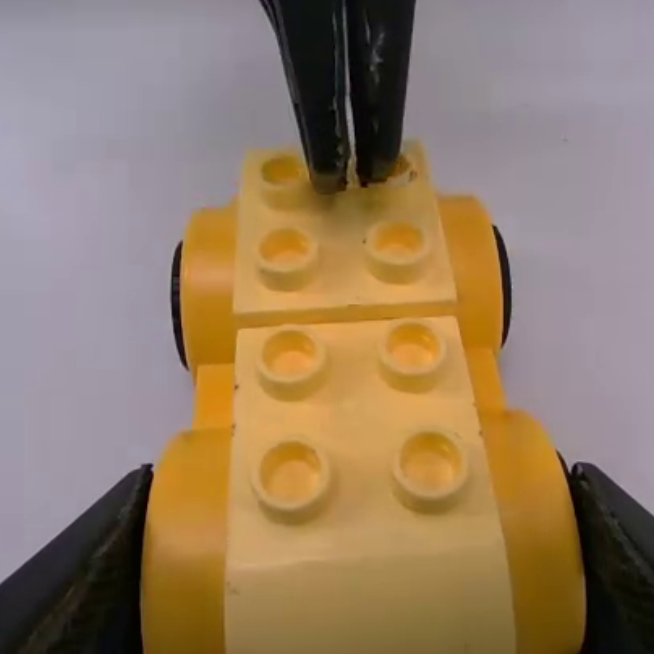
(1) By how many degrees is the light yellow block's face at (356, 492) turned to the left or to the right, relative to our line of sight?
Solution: 1° to the left.
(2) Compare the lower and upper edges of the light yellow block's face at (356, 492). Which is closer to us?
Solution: The lower edge.
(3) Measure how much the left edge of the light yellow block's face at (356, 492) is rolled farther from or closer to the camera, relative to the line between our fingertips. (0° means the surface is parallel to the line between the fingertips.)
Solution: 1° closer to the camera.
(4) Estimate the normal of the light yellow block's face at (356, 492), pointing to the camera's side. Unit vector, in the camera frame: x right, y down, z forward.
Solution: [-0.05, -0.56, -0.83]
